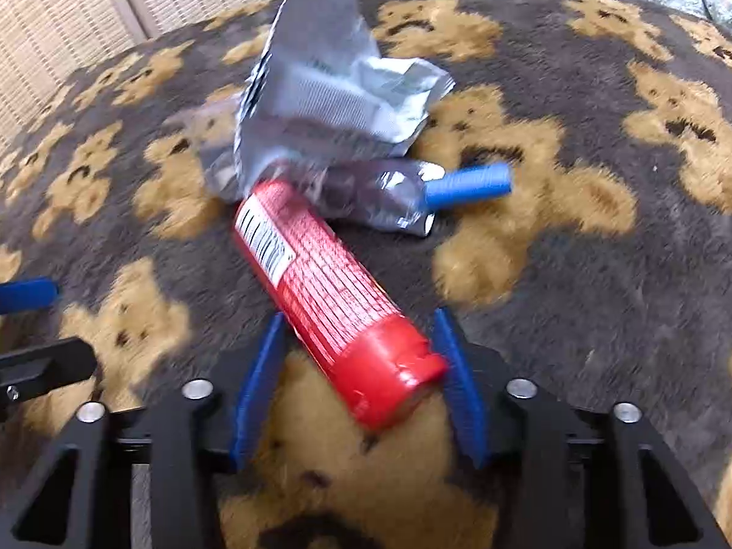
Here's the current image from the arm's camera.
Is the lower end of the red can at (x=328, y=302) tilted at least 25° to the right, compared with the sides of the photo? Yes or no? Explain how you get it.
Ends: lower (x=412, y=409); upper (x=249, y=190)
Result: Yes
